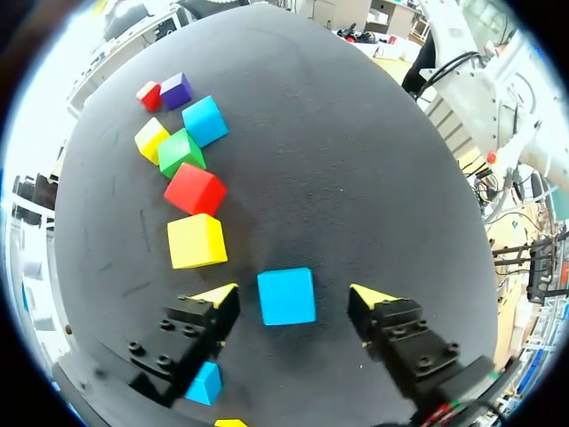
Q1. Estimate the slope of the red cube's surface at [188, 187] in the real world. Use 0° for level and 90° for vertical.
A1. 1 deg.

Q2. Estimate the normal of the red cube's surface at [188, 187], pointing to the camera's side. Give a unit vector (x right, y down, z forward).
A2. [-0.05, -0.23, -0.97]

